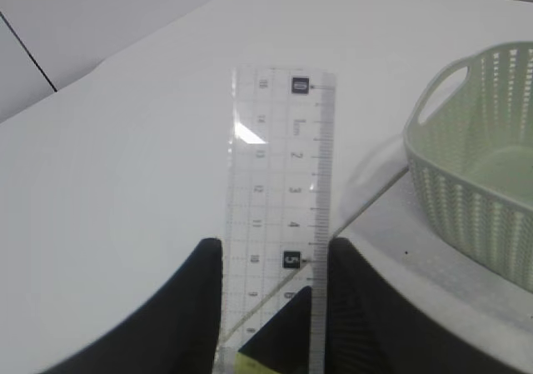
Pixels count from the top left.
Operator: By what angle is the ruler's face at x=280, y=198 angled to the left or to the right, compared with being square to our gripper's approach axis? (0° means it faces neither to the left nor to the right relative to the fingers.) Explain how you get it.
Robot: Normal (right, down, forward): [-0.01, 0.13, -0.99]
Fingers: [0.01, -0.42, 0.91]
Result: 0 deg
